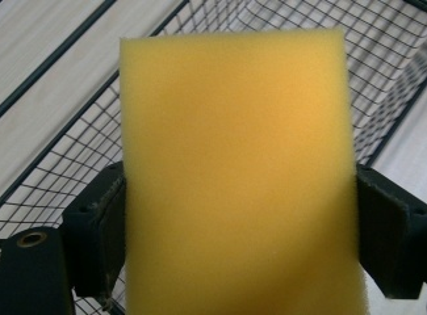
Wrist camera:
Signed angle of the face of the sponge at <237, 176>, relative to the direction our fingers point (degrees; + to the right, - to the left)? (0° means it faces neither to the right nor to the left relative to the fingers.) 0
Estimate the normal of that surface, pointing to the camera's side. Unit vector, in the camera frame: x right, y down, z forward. [0.02, -0.03, -1.00]
